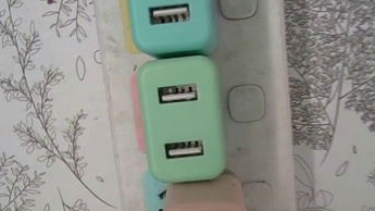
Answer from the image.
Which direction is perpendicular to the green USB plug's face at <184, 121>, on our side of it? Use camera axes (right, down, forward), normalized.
[-0.08, 0.05, -1.00]
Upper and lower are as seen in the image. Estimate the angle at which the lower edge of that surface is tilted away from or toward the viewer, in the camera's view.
Away from the viewer by 5°
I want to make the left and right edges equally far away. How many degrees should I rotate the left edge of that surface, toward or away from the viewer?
Turn it toward the viewer by 5°
